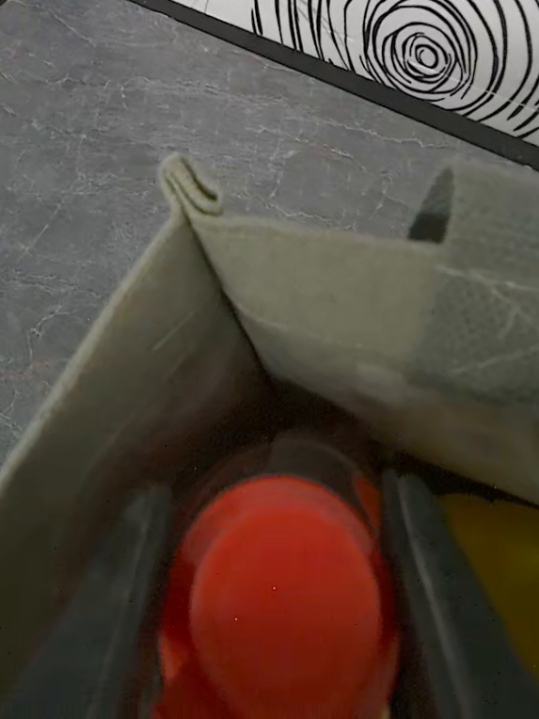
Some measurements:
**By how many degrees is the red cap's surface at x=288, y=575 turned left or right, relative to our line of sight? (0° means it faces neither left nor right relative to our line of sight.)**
right by 3°

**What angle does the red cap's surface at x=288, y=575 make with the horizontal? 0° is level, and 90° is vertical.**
19°

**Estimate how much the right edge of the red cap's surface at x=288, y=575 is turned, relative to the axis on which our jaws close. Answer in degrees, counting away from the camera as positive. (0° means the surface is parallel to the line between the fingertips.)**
1

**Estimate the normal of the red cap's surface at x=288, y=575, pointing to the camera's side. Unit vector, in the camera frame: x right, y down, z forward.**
x=0.02, y=-0.02, z=-1.00

